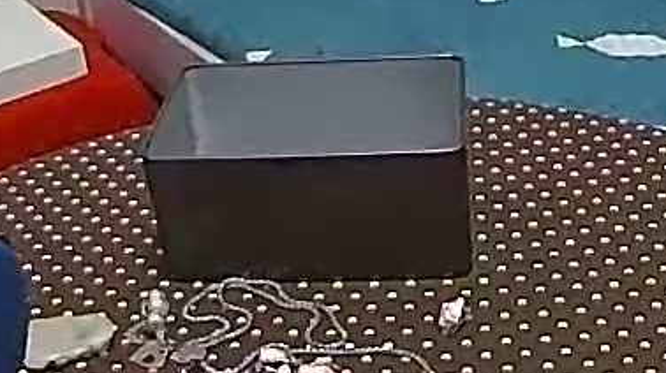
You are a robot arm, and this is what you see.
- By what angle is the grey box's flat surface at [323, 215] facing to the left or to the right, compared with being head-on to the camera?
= 7 degrees to the left
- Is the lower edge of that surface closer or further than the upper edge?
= further
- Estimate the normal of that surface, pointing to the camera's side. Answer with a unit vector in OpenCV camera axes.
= (-0.09, 0.54, -0.84)
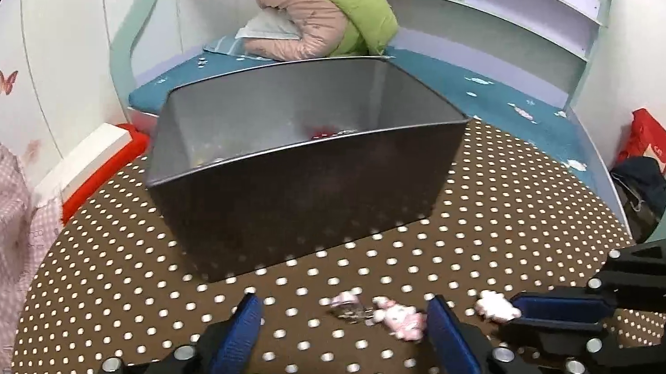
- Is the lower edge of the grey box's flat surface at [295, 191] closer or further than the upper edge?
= further
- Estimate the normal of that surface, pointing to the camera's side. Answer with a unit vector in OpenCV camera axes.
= (0.36, 0.65, -0.66)
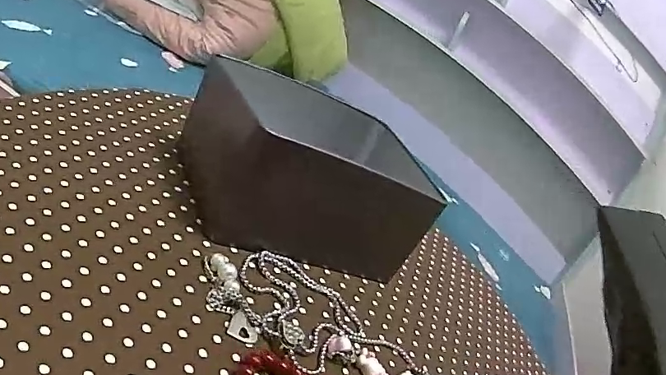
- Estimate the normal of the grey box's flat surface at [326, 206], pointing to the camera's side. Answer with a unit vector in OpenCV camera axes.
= (0.39, 0.60, -0.70)
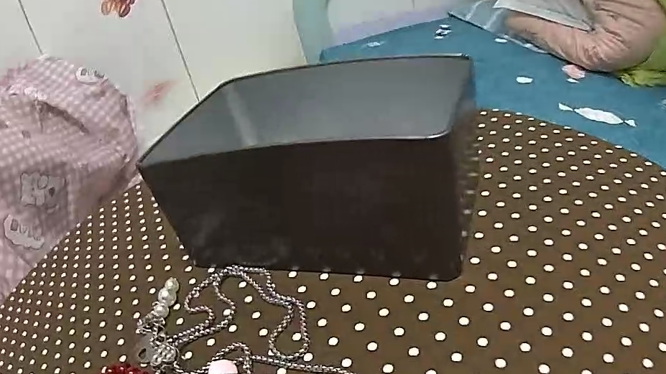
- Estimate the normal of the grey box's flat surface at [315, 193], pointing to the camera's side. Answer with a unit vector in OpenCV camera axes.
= (-0.31, 0.58, -0.75)
